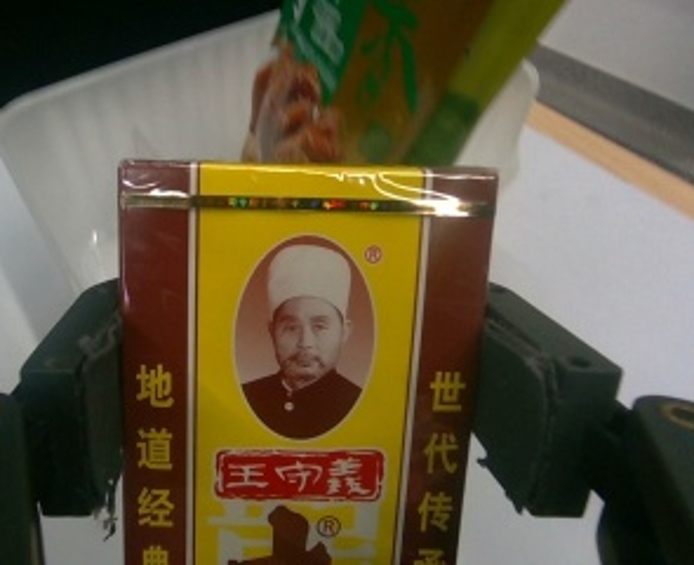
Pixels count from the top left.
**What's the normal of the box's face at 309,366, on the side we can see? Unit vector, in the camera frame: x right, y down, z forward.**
x=0.19, y=0.12, z=-0.97

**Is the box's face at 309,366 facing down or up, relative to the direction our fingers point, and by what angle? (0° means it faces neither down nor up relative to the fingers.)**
Up by 11°

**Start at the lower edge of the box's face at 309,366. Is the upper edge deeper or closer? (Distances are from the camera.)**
Closer

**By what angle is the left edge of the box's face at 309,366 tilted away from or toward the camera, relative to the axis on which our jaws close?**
Away by 1°

